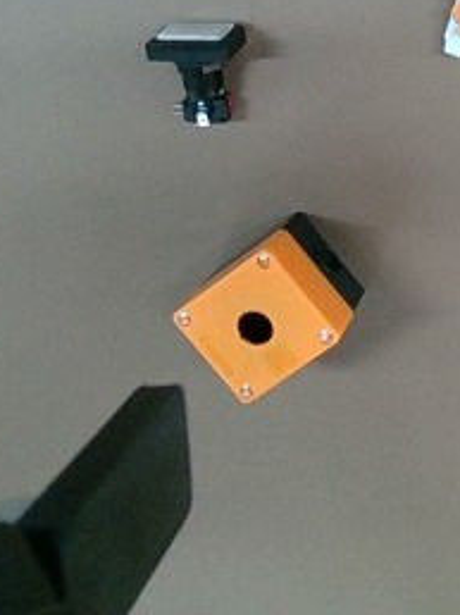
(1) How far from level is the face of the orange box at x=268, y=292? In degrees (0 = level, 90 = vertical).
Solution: 4°
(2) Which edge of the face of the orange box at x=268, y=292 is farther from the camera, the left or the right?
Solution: the left edge
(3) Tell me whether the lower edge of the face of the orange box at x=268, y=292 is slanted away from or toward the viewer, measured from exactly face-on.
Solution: away from the viewer
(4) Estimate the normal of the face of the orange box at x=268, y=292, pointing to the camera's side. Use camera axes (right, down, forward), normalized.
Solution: x=-0.36, y=0.39, z=-0.85
